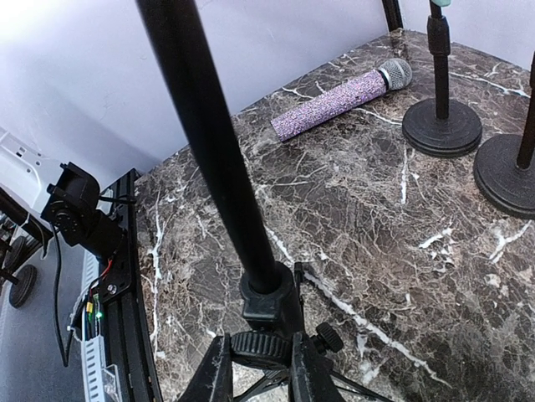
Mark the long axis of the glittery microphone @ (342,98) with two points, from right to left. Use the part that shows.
(410,67) and (275,131)
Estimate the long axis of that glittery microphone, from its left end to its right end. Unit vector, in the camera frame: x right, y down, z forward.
[0.89, -0.45, -0.13]
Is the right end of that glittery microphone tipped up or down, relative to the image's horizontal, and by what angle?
Up by 25 deg
